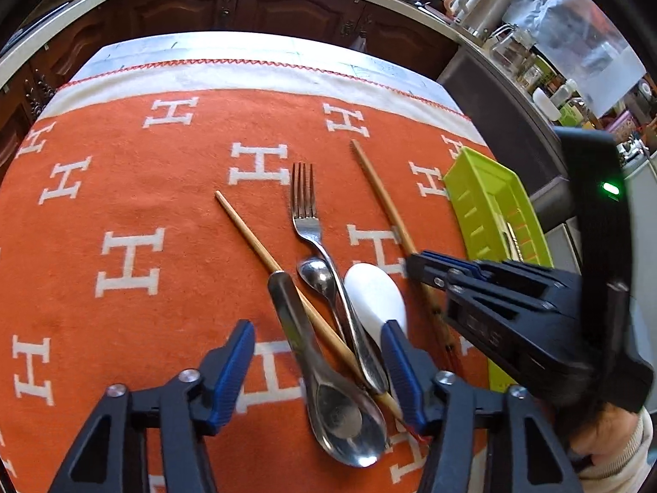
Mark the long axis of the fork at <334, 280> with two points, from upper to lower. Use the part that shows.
<285, 167> and <381, 394>
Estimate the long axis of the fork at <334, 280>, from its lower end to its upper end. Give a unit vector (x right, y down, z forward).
(-0.38, -0.85, 0.37)
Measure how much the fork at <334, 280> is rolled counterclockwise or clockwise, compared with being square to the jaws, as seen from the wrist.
counterclockwise by 26 degrees
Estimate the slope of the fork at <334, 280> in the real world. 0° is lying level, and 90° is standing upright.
5 degrees
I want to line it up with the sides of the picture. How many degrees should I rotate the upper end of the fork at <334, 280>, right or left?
turn it right by 23 degrees
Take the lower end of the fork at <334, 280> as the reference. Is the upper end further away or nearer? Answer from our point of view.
further away
